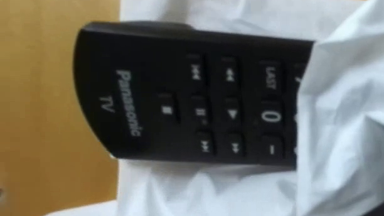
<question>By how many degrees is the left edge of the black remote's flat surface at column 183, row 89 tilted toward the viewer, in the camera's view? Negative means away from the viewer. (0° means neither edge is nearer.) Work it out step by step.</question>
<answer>Normal (right, down, forward): (-0.26, 0.40, -0.88)
Result: -17</answer>
